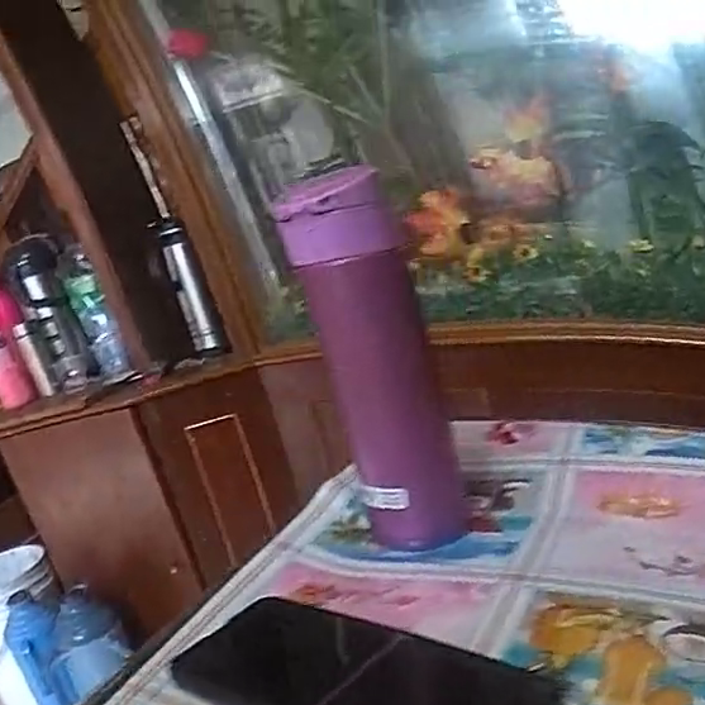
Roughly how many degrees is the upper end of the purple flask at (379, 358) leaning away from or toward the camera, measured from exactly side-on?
11 degrees toward
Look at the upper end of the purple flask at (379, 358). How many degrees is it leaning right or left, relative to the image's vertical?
15 degrees left
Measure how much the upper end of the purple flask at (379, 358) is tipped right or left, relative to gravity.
0 degrees
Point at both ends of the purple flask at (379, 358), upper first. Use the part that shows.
(320, 173) and (423, 548)
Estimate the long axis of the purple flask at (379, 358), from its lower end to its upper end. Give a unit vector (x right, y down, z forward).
[-0.22, -0.96, -0.16]
